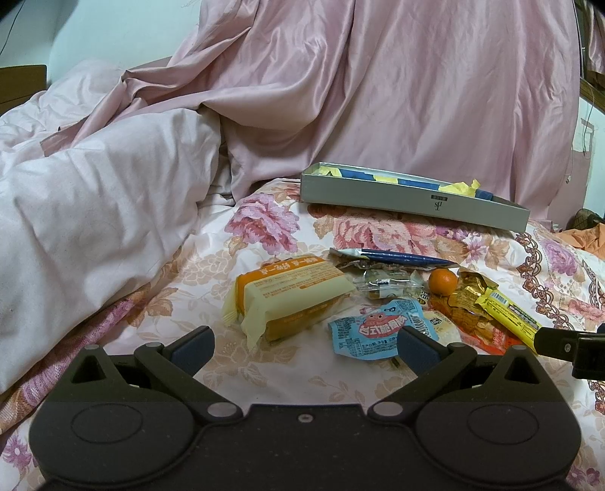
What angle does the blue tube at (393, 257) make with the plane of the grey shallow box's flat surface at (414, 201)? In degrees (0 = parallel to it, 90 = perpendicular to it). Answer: 1°
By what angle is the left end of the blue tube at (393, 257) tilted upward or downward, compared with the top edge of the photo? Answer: 7° upward
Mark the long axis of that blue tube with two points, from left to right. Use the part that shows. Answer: (329, 250) and (456, 265)
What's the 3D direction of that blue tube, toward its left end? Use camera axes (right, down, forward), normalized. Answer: [-0.99, -0.10, 0.10]
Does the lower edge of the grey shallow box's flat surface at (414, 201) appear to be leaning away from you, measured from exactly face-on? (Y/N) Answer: Y
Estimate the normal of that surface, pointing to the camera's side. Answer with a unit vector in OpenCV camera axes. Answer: [-0.14, 0.46, -0.88]
